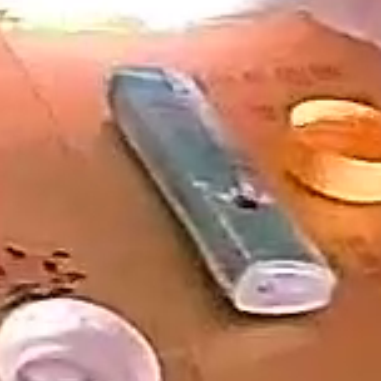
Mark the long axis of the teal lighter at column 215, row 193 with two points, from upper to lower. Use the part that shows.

column 123, row 63 and column 305, row 324

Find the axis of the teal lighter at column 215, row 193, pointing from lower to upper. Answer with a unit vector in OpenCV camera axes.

x=-0.38, y=-0.57, z=0.73

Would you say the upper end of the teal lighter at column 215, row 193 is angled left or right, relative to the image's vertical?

Left

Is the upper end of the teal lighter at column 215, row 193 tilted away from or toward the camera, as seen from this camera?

Away

